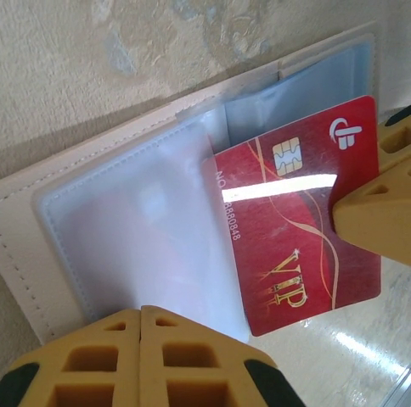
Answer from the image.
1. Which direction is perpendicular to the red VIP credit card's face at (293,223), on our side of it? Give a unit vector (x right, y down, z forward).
x=0.31, y=0.40, z=-0.86
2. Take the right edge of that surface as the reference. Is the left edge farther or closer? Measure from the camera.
Closer.
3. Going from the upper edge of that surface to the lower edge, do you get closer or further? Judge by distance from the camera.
Further.
